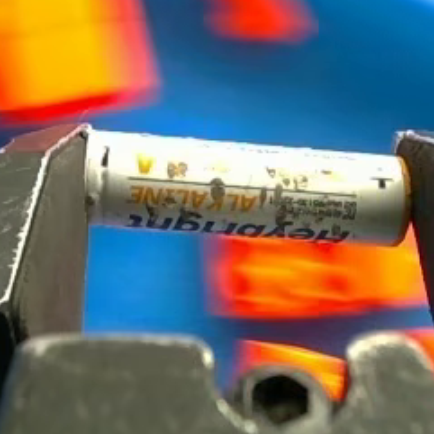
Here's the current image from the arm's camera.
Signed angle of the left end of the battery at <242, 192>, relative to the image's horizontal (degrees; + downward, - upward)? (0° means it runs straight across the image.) -5
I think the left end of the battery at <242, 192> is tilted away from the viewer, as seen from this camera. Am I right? no
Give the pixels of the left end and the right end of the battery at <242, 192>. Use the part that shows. <79, 177> and <410, 206>
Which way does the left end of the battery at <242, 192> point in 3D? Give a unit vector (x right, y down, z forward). x=-0.99, y=-0.08, z=-0.11
